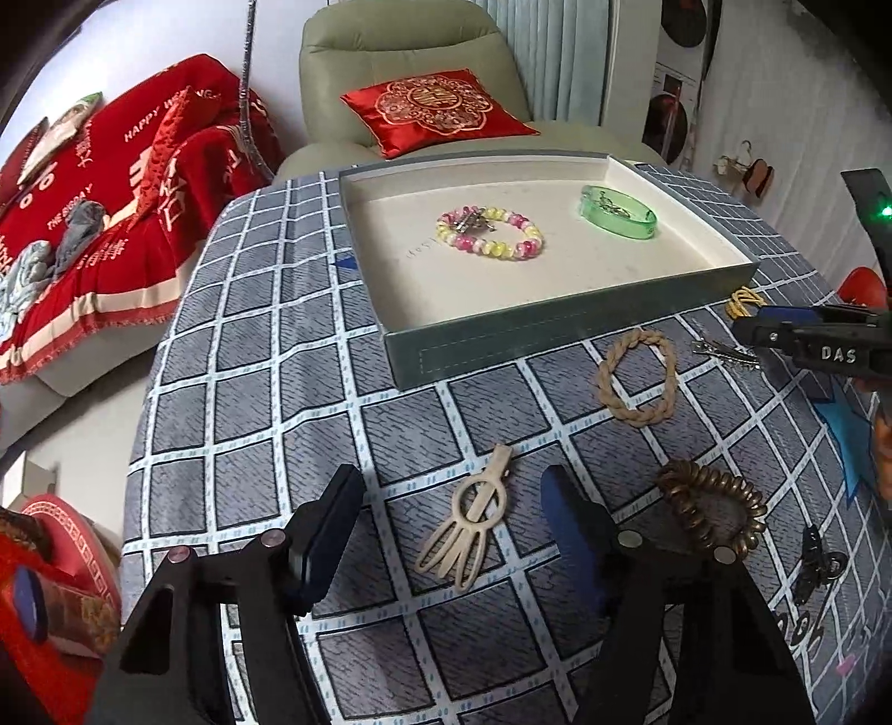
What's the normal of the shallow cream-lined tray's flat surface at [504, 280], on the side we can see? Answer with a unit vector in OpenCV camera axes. x=-0.01, y=-0.63, z=-0.78
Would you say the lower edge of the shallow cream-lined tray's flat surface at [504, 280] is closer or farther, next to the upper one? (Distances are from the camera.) closer
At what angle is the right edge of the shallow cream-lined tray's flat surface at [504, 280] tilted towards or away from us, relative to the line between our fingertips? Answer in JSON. {"direction": "towards", "degrees": 1}
